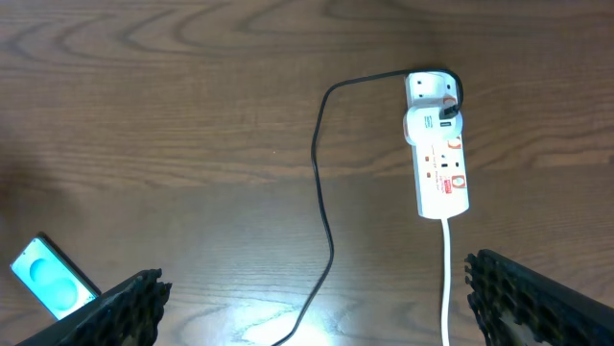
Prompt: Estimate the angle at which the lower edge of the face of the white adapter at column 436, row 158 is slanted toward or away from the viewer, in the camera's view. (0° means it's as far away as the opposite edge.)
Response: toward the viewer by 5°

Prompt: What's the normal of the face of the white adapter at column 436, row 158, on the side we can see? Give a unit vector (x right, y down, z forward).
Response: (-0.09, -0.04, -1.00)

